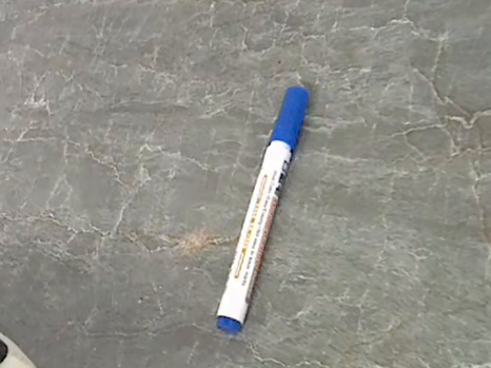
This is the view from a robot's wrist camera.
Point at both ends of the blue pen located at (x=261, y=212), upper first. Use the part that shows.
(x=299, y=85) and (x=225, y=332)
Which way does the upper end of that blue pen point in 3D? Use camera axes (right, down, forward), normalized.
[0.27, -0.88, 0.39]
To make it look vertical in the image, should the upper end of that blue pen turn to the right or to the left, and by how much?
Turn it 17° to the left.
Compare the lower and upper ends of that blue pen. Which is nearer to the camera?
The lower end.
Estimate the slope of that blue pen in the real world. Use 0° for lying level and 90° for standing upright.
0°.
